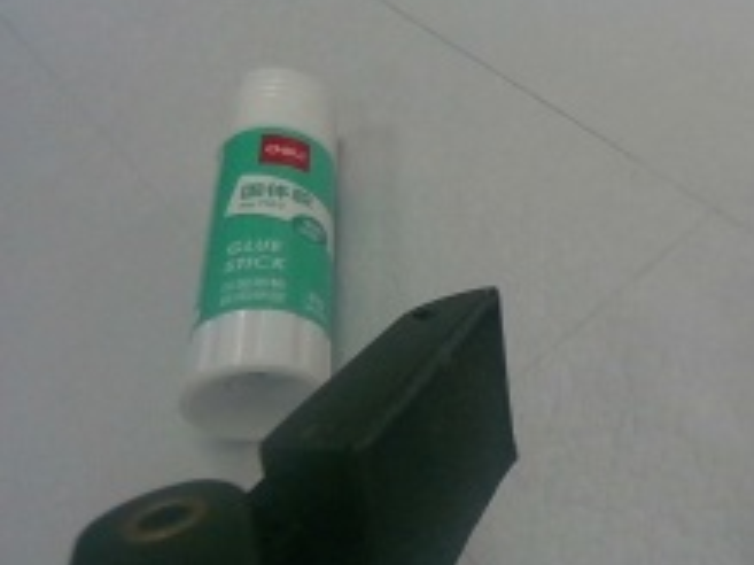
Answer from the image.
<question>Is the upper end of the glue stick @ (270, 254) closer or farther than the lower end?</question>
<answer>farther</answer>
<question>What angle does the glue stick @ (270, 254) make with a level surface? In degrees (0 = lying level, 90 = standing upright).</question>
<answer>2 degrees</answer>
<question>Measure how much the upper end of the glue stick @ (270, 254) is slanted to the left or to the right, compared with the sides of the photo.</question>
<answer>7 degrees right</answer>
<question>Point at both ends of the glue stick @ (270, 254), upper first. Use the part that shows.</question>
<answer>(291, 71) and (249, 439)</answer>
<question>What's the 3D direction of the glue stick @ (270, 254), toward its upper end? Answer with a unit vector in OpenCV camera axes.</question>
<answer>[0.01, -0.79, 0.62]</answer>
